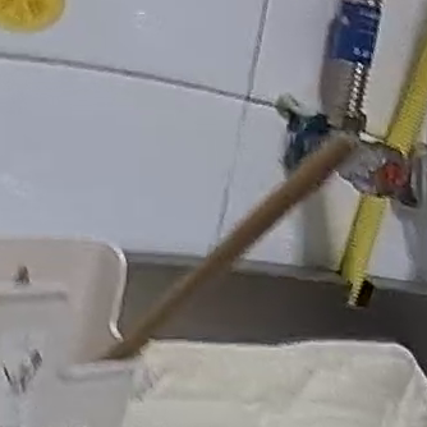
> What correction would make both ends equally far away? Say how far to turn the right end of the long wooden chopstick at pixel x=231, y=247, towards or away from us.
Turn it 20° away from us
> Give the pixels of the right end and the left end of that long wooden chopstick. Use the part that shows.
x=353, y=136 and x=110, y=361
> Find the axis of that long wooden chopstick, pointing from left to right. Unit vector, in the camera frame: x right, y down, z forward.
[0.67, -0.67, -0.31]
